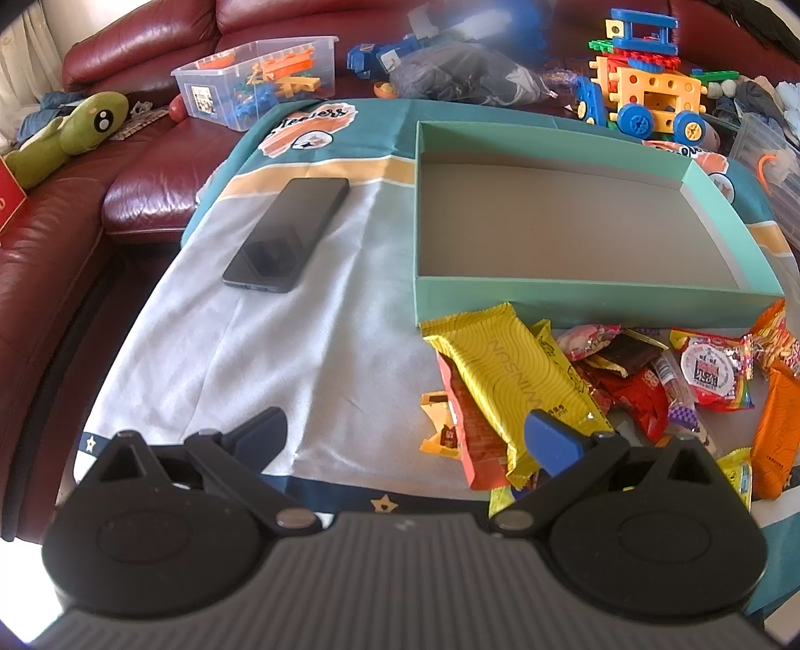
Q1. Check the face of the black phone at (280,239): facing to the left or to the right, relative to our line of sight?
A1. To the left

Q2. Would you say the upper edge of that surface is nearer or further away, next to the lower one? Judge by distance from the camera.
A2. Further away

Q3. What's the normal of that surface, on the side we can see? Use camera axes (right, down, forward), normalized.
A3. (-0.08, -0.56, -0.83)

